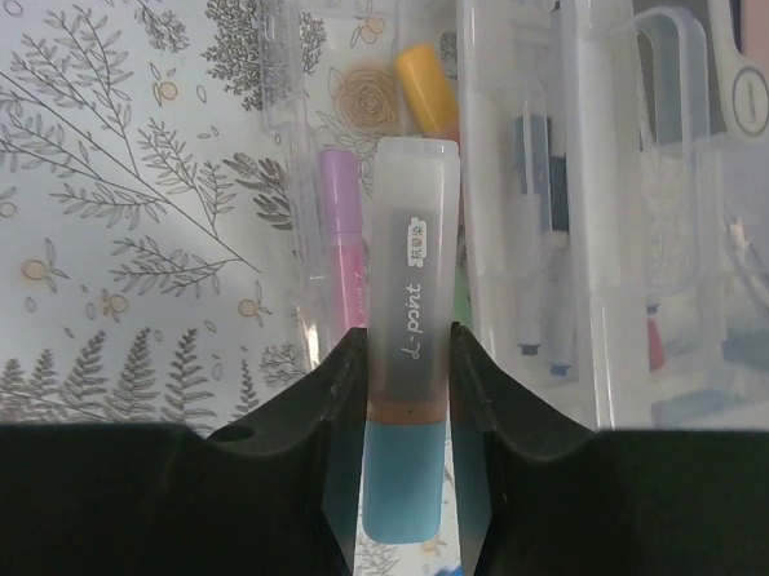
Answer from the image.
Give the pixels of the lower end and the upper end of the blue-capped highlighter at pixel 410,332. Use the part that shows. 405,544 and 415,138
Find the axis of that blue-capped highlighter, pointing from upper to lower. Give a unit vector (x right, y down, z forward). [-0.02, 0.99, 0.13]
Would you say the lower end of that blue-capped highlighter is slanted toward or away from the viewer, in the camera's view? away from the viewer
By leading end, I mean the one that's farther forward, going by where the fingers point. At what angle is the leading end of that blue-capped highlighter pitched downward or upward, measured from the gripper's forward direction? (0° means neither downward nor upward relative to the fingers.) upward by 46°
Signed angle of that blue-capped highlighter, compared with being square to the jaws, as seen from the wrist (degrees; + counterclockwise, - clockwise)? -2
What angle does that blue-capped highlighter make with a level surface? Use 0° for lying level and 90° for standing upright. 4°
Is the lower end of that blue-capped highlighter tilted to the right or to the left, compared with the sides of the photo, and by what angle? to the left by 1°
